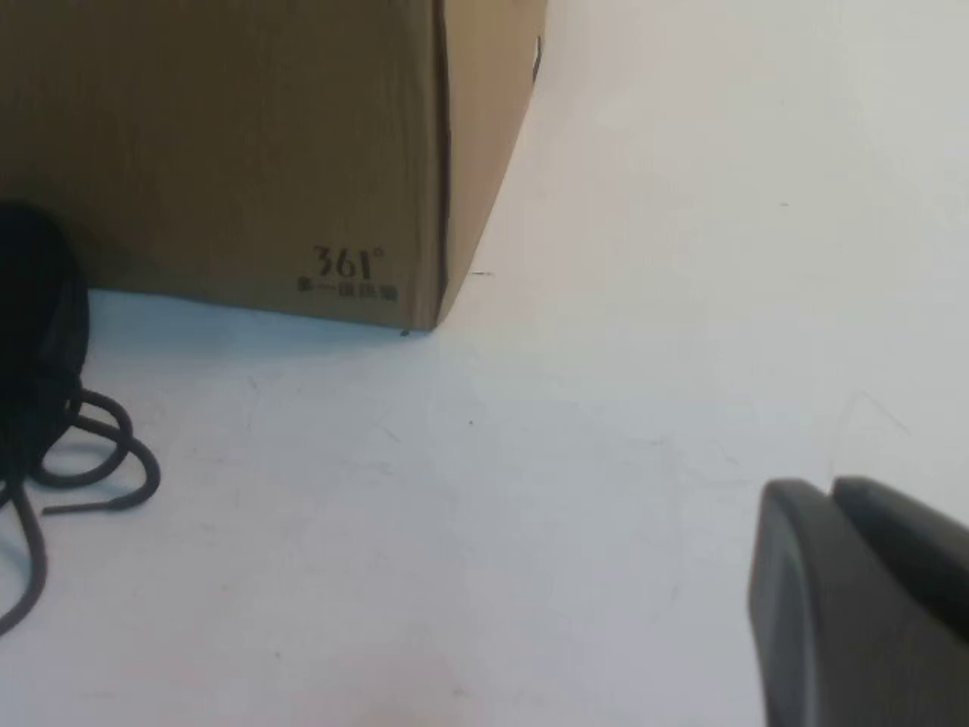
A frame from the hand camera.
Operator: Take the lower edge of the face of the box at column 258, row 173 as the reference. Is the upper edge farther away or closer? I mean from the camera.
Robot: closer
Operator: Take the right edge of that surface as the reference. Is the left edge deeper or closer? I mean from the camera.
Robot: deeper
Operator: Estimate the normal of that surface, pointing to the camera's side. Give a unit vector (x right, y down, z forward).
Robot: (-0.20, 0.76, -0.62)
